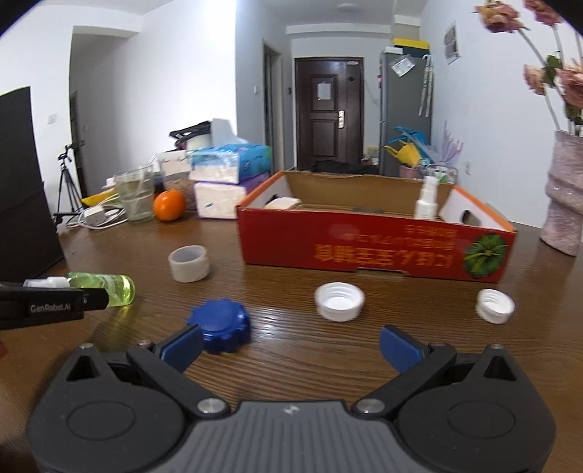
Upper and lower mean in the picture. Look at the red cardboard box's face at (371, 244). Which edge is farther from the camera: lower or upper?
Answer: Lower
